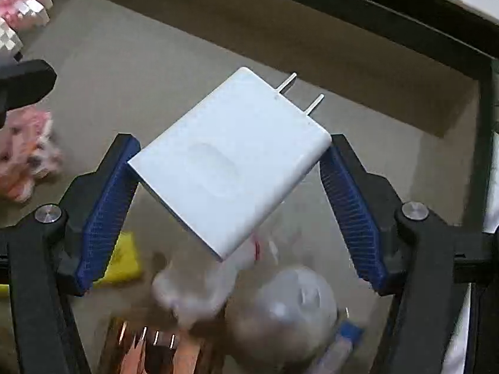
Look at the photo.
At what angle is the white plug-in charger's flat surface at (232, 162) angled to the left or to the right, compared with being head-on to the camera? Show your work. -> Normal (right, down, forward): [0.07, -0.22, -0.97]
Result: 2° to the right.
